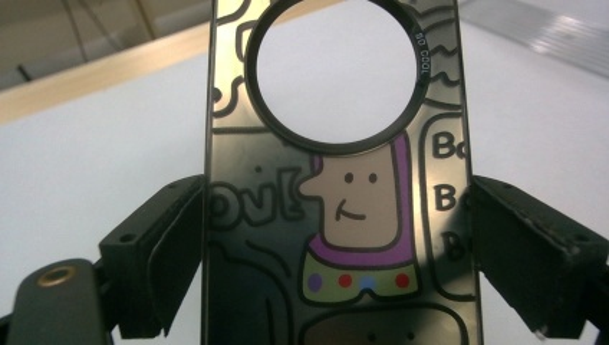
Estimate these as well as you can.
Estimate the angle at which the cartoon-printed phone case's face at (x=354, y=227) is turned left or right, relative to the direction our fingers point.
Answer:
right by 2°
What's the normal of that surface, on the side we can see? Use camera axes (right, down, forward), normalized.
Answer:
(0.03, -0.11, -0.99)
